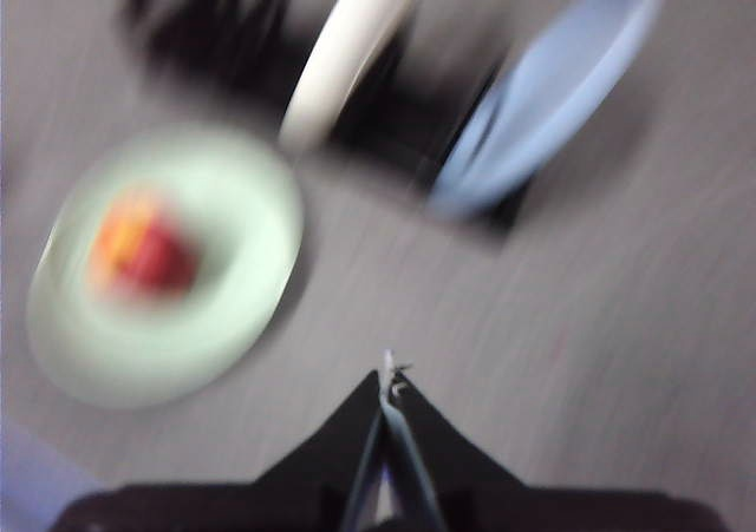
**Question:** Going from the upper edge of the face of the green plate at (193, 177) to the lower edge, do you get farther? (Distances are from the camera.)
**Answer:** Nope

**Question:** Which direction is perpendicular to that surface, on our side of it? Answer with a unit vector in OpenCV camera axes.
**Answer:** x=-0.01, y=-0.50, z=-0.86

